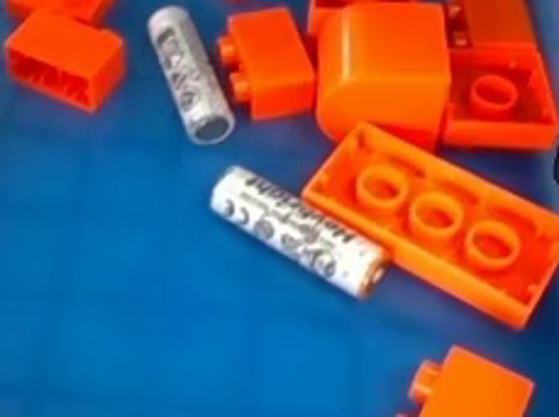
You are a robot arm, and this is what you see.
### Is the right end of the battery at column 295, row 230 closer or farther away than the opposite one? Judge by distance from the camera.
Closer.

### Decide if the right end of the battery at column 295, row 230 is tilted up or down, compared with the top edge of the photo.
Down.

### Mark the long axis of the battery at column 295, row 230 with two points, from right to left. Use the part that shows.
column 376, row 280 and column 217, row 181

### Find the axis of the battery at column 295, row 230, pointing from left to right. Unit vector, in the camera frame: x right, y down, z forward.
x=0.81, y=0.50, z=-0.32

